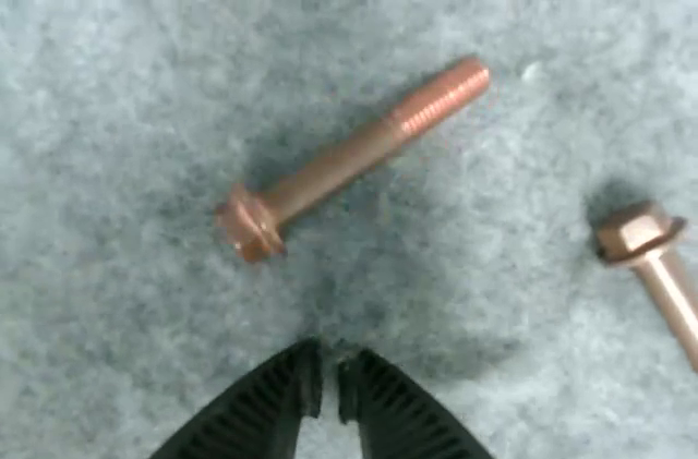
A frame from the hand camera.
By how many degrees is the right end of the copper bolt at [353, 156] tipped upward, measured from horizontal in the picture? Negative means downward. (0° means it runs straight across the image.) 34
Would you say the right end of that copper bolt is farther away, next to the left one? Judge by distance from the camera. yes
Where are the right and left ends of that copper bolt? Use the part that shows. [486, 67] and [229, 240]
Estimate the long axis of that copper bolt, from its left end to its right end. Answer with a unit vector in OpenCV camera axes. [0.82, -0.56, 0.13]
